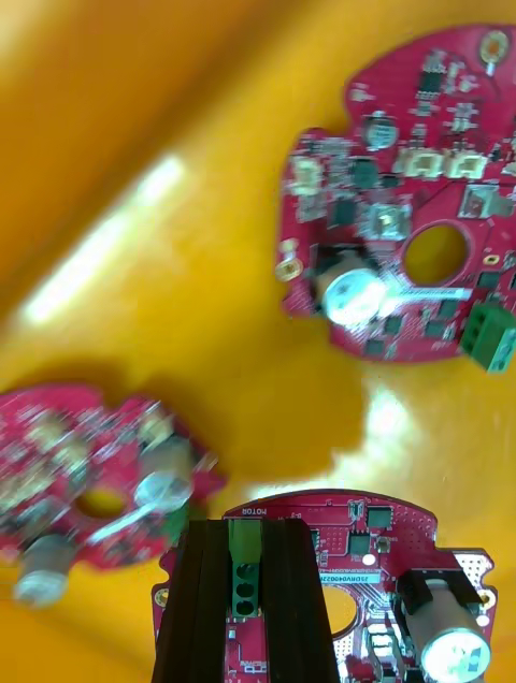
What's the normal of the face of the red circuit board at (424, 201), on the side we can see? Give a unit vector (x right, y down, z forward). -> x=0.06, y=0.53, z=-0.85
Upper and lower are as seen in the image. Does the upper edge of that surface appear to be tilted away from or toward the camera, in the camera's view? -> Toward the camera
